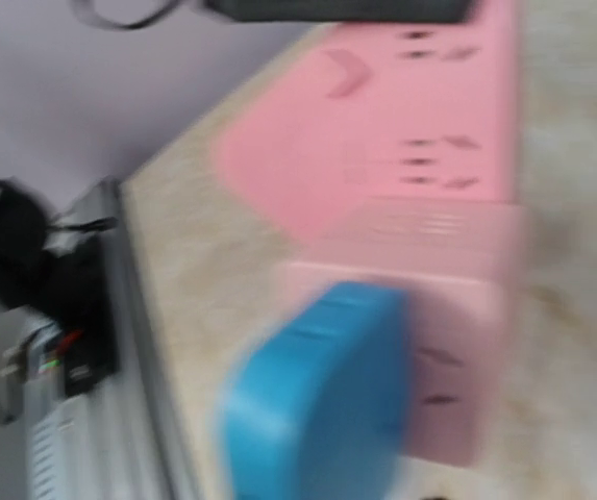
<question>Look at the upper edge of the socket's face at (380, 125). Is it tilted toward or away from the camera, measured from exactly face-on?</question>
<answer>Toward</answer>
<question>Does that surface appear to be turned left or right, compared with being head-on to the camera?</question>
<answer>Left</answer>
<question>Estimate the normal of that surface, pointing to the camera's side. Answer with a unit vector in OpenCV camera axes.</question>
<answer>x=-0.47, y=0.34, z=-0.82</answer>
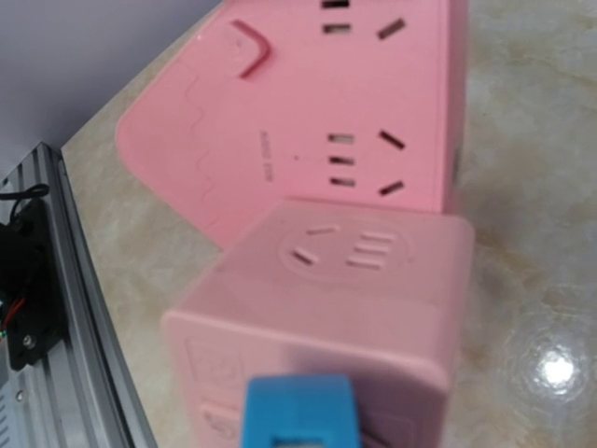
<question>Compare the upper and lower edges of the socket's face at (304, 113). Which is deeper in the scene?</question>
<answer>Lower</answer>
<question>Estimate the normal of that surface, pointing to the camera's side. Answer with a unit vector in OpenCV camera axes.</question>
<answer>x=-0.43, y=0.42, z=-0.80</answer>
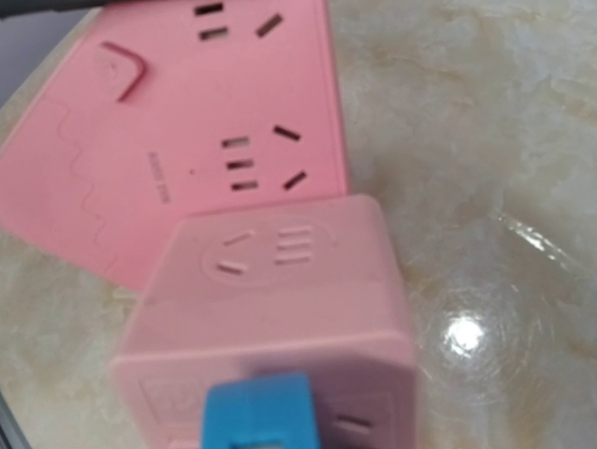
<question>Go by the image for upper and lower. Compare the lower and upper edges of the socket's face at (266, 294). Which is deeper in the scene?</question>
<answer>Upper</answer>
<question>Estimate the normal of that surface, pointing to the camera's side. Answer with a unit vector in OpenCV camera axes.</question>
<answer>x=-0.15, y=-0.88, z=-0.46</answer>
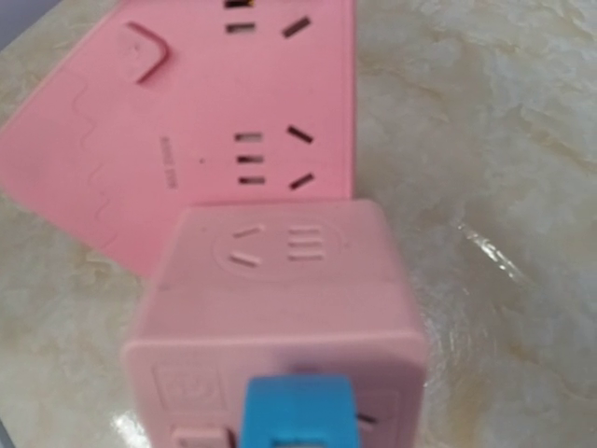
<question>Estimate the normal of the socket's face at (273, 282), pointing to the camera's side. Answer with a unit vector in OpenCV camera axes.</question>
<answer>x=-0.02, y=-0.88, z=-0.47</answer>
